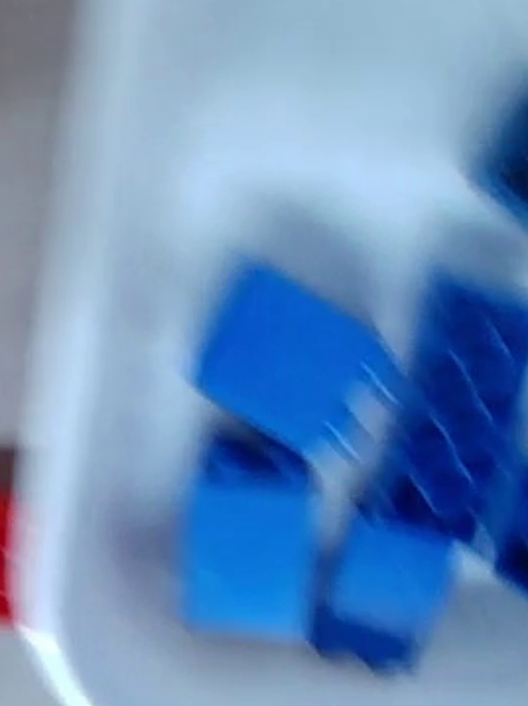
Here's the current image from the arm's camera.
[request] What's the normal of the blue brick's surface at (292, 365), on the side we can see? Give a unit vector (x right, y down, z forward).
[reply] x=0.04, y=0.14, z=-0.99
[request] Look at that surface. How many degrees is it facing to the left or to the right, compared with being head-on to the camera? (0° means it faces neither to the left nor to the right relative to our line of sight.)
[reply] 4° to the right
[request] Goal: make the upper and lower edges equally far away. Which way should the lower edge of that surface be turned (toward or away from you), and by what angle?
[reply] turn it 9° toward me
